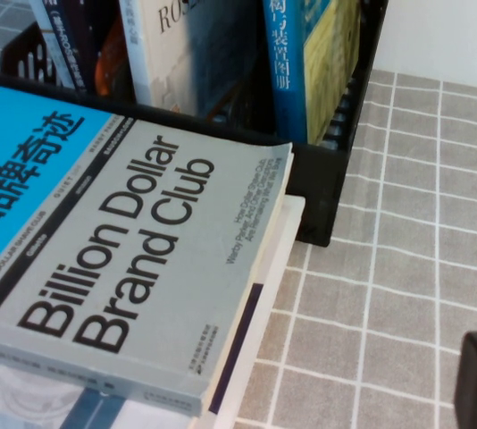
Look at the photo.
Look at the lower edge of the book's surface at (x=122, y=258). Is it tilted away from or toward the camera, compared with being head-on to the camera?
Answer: Toward
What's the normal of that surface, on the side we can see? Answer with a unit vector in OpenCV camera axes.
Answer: x=0.02, y=-0.68, z=-0.74
